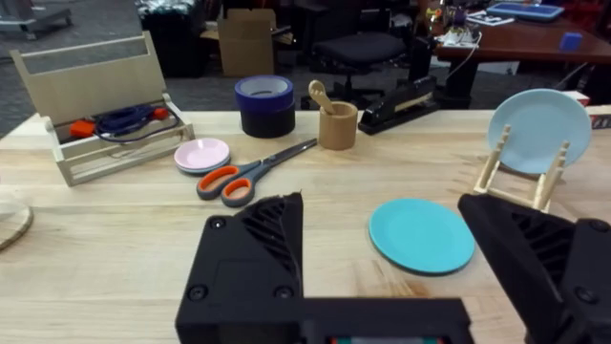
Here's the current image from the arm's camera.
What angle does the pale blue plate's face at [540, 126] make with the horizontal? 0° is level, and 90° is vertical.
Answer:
87 deg
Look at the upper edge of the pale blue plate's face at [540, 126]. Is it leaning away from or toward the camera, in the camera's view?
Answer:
toward the camera
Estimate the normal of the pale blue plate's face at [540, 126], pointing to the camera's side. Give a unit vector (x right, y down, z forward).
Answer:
(-0.58, 0.43, -0.69)
